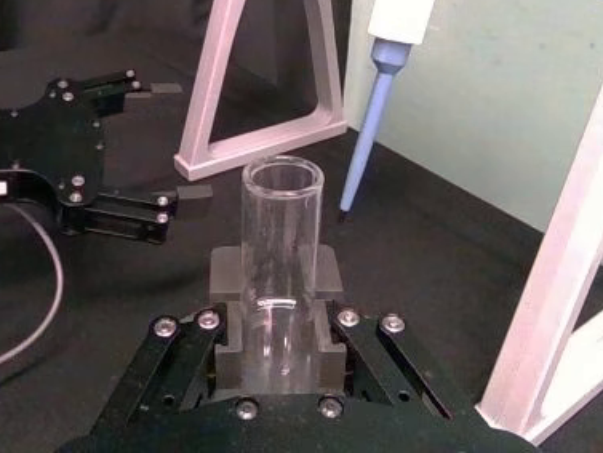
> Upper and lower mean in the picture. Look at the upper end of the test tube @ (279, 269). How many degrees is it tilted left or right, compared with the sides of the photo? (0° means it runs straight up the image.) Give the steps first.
Ends: upper (280, 156); lower (278, 394)
Result: 0 degrees
